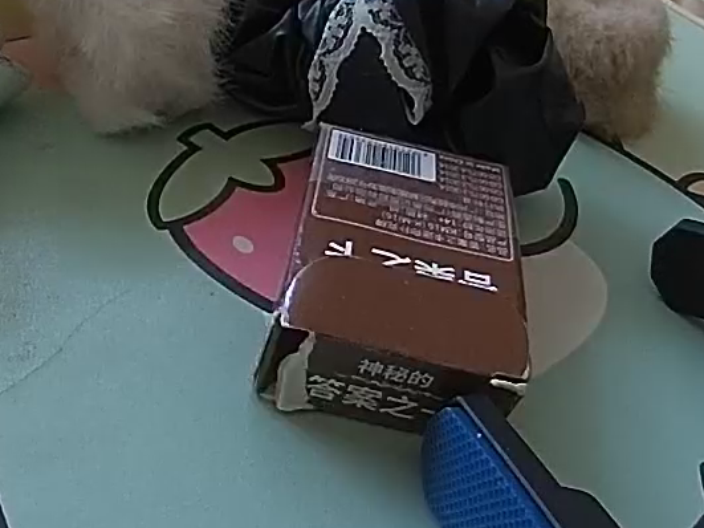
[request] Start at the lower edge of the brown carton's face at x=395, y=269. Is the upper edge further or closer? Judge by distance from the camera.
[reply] Further.
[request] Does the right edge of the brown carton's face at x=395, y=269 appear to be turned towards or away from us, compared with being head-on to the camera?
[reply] Away.
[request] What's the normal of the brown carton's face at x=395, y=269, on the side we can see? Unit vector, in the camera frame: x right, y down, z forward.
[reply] (0.24, -0.72, -0.65)
